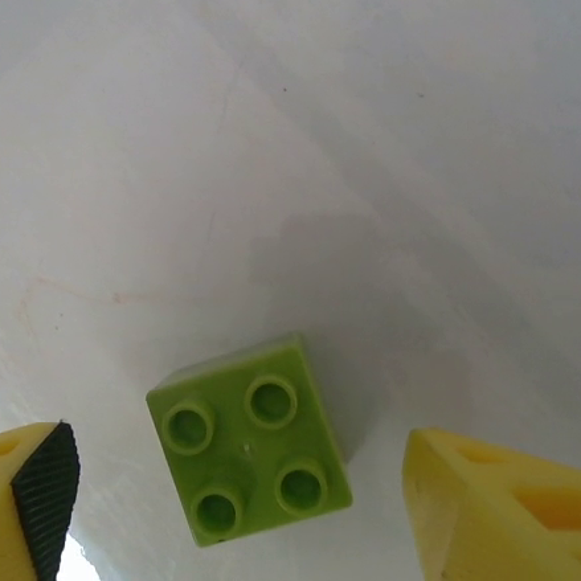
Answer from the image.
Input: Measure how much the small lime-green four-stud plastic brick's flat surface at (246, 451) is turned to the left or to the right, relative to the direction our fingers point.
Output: left by 10 deg
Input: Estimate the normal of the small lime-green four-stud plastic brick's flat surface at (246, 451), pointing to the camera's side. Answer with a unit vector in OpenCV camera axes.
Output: [-0.04, 0.00, -1.00]
